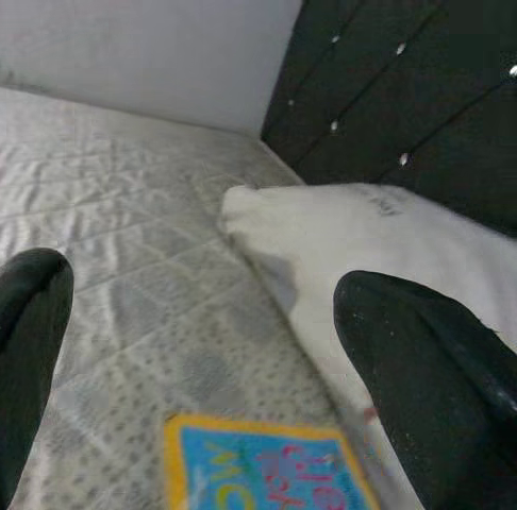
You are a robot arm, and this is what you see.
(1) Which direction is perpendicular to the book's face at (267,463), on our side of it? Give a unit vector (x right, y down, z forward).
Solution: x=0.33, y=-0.84, z=-0.42
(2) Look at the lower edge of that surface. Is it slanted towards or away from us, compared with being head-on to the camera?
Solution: Towards us.
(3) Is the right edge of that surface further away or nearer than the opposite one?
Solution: Further away.
